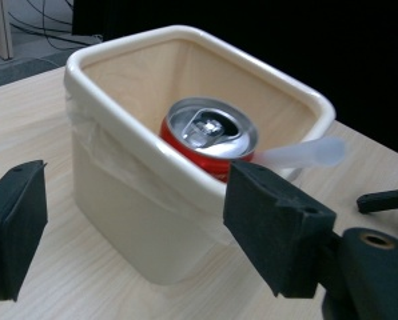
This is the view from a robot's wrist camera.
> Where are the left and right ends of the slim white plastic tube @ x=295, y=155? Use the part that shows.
x=251, y=161 and x=345, y=149
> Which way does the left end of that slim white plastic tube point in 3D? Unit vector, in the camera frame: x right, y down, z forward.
x=-0.30, y=0.07, z=0.95
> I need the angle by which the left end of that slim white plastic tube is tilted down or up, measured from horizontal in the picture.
down by 7 degrees
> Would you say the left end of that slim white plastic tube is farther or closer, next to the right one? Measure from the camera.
farther
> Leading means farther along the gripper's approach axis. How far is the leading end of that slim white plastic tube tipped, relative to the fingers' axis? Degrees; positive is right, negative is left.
-1
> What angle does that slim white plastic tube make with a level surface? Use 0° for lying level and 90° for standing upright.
51 degrees
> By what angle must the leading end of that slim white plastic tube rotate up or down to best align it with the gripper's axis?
turn it up by 21 degrees
